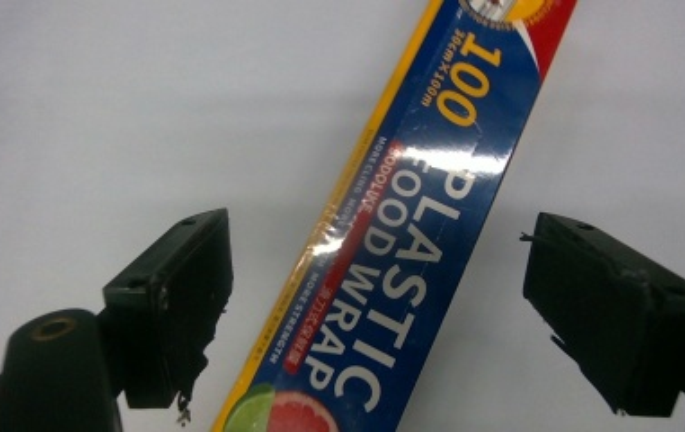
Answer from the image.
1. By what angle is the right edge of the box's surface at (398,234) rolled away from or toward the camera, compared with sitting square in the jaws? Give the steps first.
Normal (right, down, forward): x=-0.06, y=-0.23, z=-0.97
Line between the fingertips: x=1.00, y=0.01, z=0.01
Result: 4 deg toward the camera
